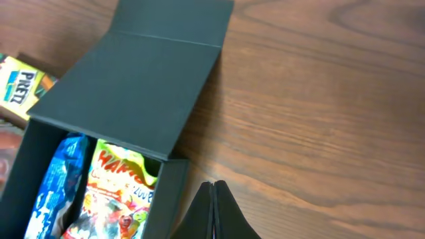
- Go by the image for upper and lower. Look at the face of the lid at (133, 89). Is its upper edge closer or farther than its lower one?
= farther
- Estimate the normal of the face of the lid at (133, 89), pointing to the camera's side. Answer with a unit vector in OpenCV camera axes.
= (-0.04, -0.55, -0.83)
